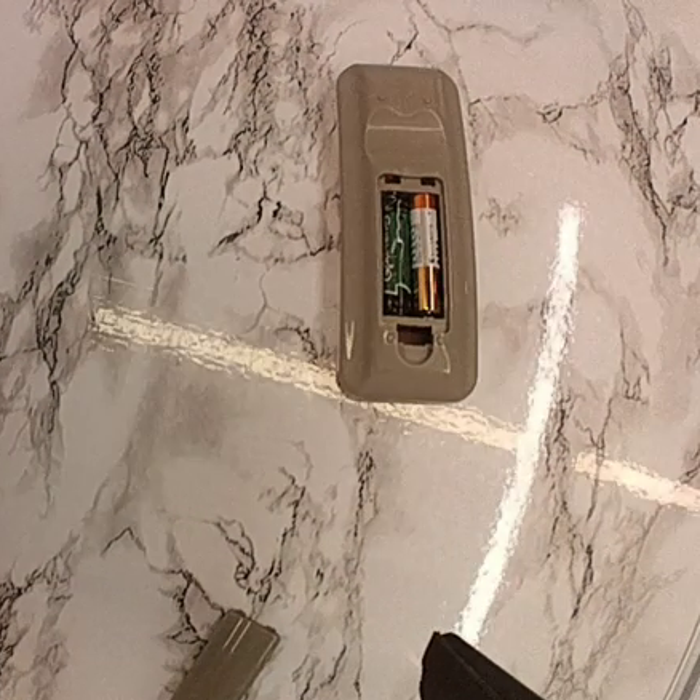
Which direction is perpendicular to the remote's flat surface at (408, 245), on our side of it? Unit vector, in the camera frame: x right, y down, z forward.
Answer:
x=0.08, y=-0.12, z=-0.99
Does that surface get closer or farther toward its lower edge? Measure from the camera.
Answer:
closer
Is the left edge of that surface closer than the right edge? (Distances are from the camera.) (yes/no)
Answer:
yes
